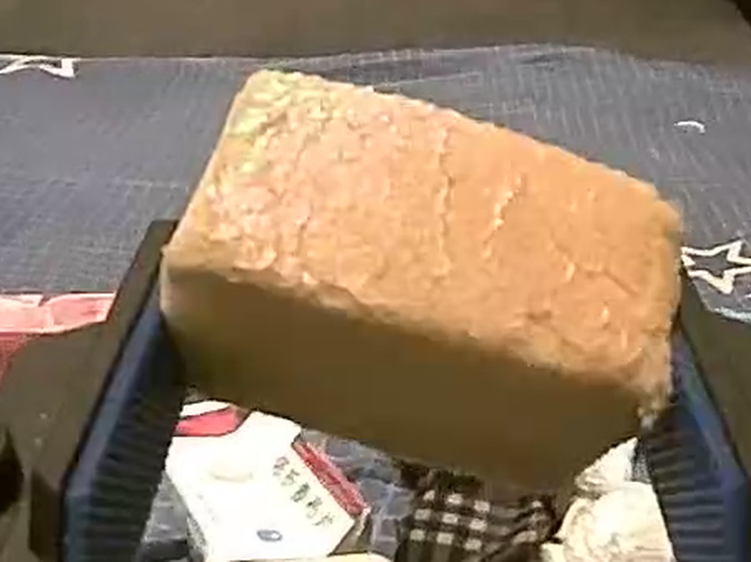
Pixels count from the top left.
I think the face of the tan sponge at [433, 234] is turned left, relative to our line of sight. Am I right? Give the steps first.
Normal (right, down, forward): x=0.13, y=-0.47, z=-0.88
Result: no
